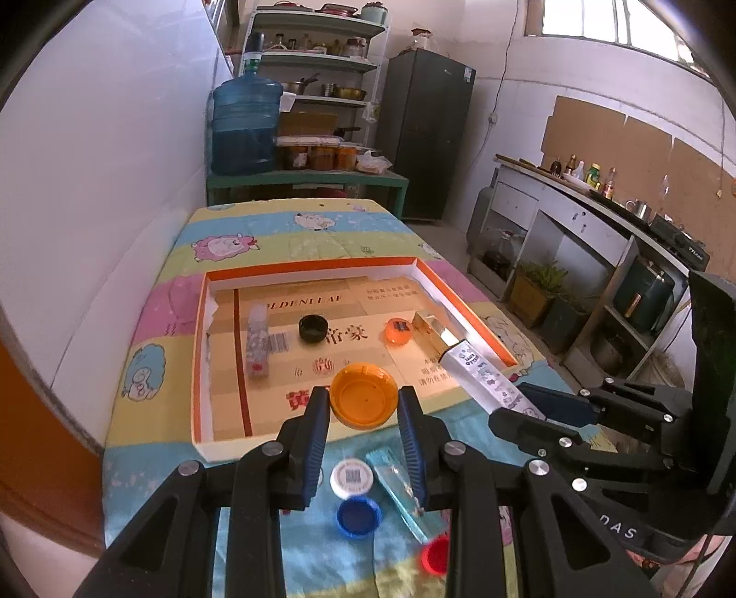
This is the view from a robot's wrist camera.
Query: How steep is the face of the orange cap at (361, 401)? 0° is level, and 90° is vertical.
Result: 25 degrees
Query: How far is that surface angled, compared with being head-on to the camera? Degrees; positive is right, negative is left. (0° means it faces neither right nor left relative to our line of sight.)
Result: 3
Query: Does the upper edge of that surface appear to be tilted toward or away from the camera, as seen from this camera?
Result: away
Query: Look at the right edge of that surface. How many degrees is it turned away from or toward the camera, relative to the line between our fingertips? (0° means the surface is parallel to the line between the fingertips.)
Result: 2 degrees away
